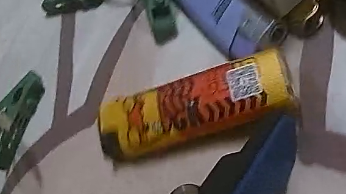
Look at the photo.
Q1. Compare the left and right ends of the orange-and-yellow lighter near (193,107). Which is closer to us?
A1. right

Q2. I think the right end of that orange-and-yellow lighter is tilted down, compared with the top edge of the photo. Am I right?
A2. no

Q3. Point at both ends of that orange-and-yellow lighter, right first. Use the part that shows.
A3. (289,72) and (99,141)

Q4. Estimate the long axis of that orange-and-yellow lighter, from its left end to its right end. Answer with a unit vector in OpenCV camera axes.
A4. x=0.86, y=-0.32, z=-0.40

